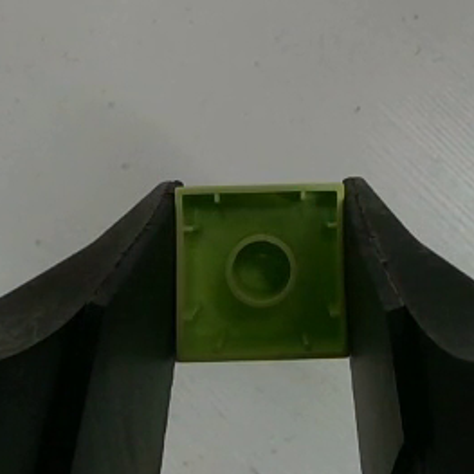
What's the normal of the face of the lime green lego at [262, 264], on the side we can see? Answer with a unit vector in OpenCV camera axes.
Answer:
(-0.03, -0.08, -1.00)
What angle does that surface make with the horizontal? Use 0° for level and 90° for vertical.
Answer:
11 degrees
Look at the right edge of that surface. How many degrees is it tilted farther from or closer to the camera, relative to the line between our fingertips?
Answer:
3 degrees farther
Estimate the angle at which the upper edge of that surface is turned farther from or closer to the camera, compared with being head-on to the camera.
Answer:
2 degrees farther
